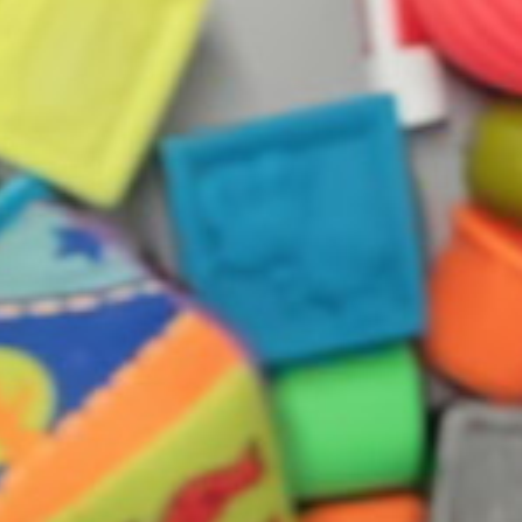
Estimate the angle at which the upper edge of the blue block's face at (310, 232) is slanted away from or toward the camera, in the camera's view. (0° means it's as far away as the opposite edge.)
1 deg toward.

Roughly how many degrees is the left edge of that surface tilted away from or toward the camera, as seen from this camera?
6 deg toward.

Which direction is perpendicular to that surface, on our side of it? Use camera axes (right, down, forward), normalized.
[0.09, 0.03, -1.00]

